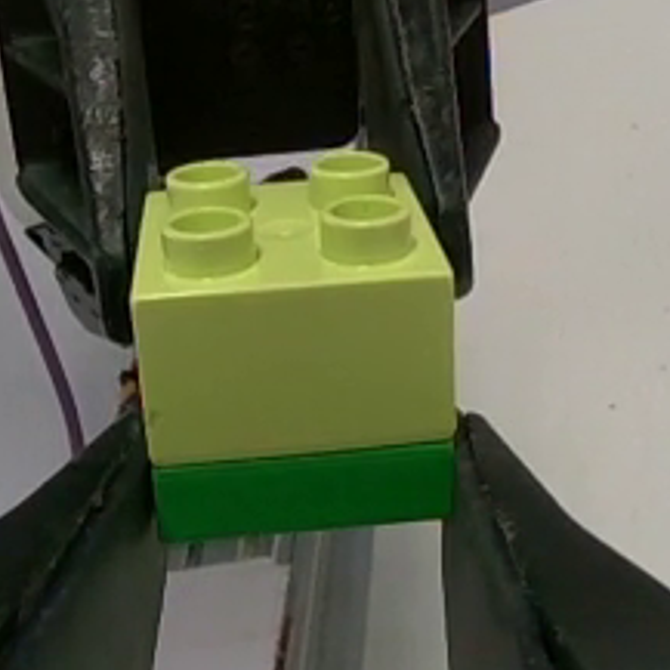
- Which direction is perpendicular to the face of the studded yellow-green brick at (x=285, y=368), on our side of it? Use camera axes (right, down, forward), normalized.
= [0.06, 0.46, -0.89]
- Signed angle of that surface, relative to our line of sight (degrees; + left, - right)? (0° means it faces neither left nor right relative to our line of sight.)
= -2
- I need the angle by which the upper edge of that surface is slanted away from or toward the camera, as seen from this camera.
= toward the camera by 29°
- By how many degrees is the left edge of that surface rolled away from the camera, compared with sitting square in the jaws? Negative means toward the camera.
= -5
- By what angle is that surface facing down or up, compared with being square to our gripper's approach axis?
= up by 25°
